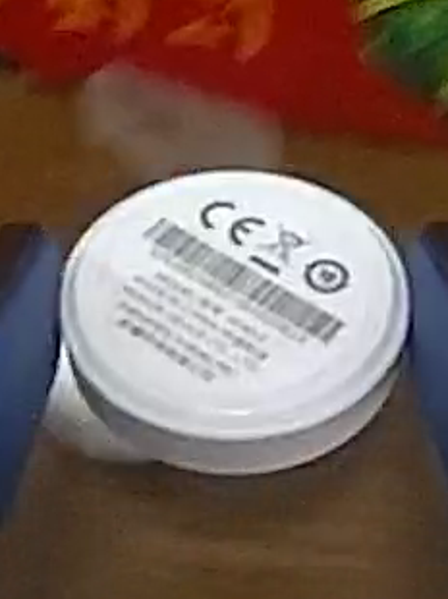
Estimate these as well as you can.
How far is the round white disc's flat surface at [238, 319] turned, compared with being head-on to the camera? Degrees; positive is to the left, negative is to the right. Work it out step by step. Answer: Normal (right, down, forward): x=-0.01, y=-0.66, z=-0.75
Result: 0
